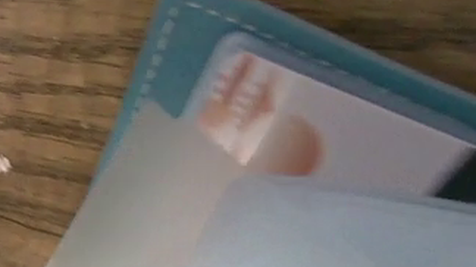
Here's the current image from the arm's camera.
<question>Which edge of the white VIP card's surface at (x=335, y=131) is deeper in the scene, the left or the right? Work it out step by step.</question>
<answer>Normal (right, down, forward): x=-0.28, y=0.37, z=-0.88
Result: left</answer>
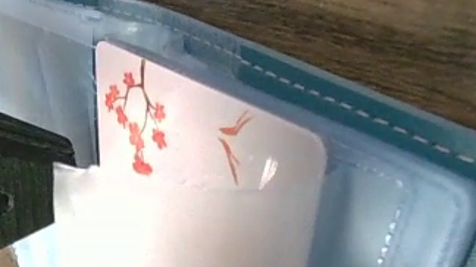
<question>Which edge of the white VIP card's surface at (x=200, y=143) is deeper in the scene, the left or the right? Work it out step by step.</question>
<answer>Normal (right, down, forward): x=-0.68, y=0.21, z=-0.70
Result: left</answer>
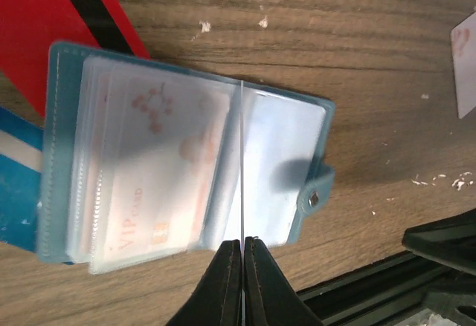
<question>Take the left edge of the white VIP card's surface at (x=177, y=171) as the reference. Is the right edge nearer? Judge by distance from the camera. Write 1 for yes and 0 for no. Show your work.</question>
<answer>Normal (right, down, forward): x=0.53, y=0.39, z=-0.75
Result: 0</answer>
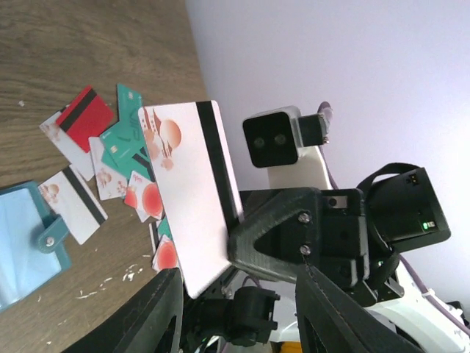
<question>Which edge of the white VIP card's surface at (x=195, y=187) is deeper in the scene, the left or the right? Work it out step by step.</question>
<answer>Normal (right, down, forward): x=0.78, y=-0.10, z=-0.62
Result: right</answer>
